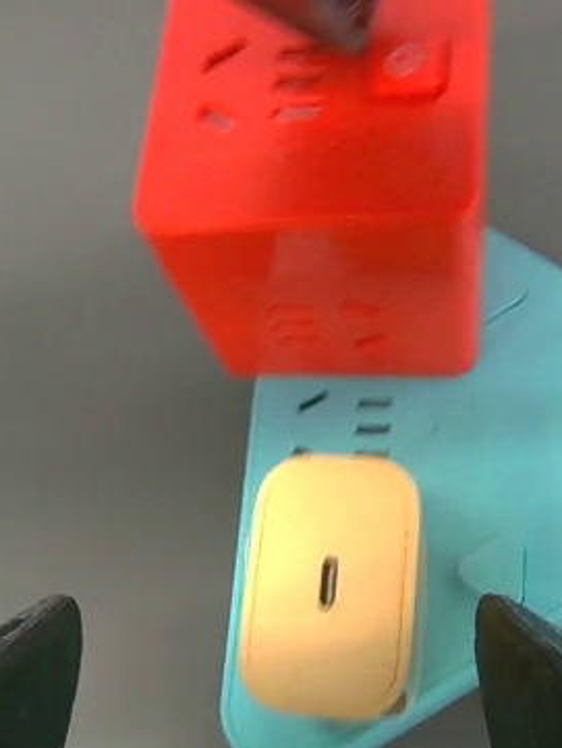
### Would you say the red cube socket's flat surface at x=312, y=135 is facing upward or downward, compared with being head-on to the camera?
Up.

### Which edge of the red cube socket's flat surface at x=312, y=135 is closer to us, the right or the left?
Right.

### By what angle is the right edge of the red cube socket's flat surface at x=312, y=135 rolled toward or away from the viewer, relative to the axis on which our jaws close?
11 deg toward.

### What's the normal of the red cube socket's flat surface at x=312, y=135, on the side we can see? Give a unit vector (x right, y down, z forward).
(-0.19, -0.39, -0.90)

